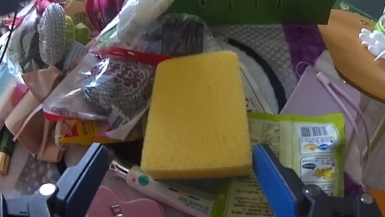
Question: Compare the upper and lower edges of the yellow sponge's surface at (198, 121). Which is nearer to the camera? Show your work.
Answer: Normal (right, down, forward): x=-0.21, y=-0.55, z=-0.81
Result: lower

